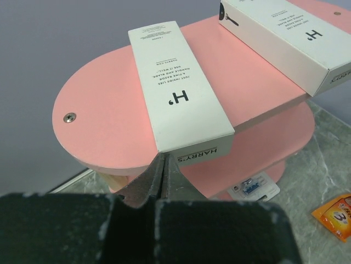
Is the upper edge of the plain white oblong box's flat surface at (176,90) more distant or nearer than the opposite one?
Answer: more distant
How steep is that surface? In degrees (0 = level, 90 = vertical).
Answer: 1 degree
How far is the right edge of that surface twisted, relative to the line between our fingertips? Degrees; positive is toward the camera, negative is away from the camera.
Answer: 4
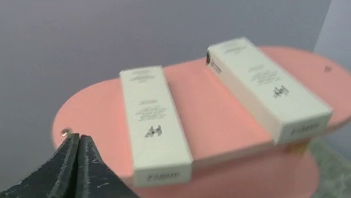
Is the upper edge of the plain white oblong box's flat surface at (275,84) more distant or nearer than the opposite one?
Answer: more distant
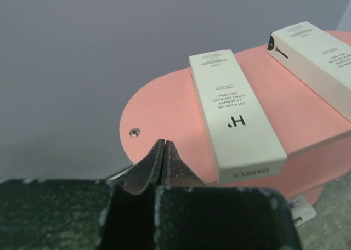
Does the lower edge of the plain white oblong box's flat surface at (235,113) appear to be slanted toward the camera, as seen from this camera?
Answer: yes
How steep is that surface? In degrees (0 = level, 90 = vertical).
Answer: 1 degree
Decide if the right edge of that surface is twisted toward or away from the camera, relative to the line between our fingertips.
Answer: toward the camera
